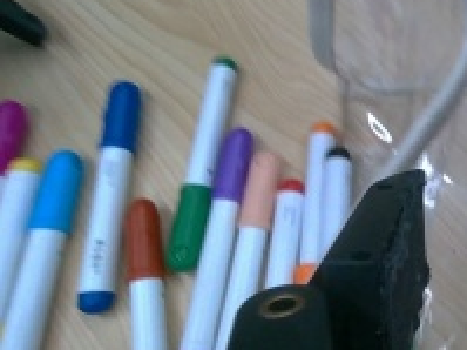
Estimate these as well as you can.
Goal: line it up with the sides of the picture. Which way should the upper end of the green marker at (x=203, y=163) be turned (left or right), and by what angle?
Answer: Turn it left by 13°
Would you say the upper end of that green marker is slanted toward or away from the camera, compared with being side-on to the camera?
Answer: Away
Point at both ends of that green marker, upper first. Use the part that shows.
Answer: (x=226, y=58) and (x=179, y=271)
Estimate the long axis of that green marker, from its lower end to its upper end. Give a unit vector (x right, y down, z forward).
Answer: (0.15, -0.90, 0.40)
